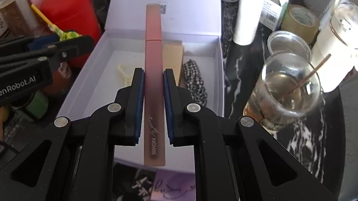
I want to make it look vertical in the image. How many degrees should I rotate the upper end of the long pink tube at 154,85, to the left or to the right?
0°
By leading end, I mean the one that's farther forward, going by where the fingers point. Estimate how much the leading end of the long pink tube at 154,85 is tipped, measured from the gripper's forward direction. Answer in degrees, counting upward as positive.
37
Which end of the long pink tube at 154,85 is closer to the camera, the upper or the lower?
Lower
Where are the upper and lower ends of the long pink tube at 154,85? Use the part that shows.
153,4 and 154,166
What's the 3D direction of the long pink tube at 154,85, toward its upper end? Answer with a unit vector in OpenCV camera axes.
(-0.07, -0.97, 0.23)
